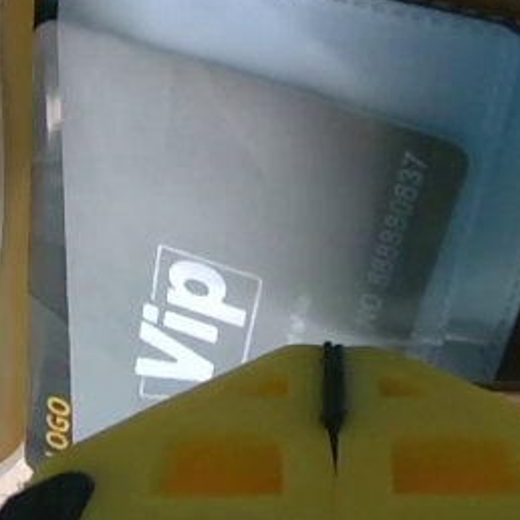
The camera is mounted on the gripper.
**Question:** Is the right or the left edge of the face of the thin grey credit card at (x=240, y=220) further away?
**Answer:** left

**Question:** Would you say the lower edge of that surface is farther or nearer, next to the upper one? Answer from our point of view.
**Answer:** farther

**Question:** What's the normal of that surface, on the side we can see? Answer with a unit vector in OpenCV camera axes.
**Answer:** [-0.34, 0.52, -0.79]

